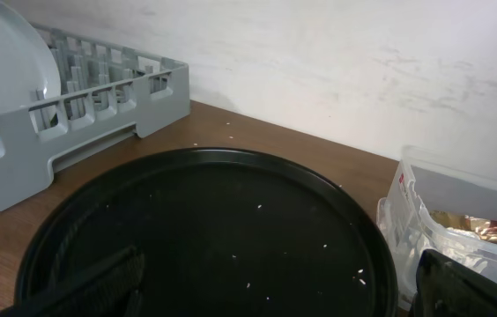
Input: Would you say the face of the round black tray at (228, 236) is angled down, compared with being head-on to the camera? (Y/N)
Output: N
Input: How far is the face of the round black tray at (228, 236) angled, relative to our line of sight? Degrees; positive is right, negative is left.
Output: 5
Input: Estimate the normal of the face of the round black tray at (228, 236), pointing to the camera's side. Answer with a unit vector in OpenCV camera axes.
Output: x=0.12, y=-0.85, z=-0.51
